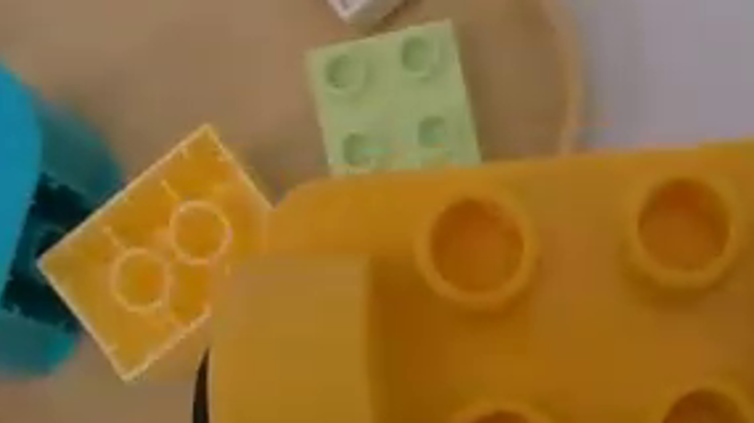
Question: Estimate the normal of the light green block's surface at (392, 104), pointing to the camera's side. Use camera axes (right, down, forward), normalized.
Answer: [-0.26, -0.27, -0.93]

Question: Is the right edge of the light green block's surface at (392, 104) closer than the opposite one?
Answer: yes

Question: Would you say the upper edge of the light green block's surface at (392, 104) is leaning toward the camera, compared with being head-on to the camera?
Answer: no

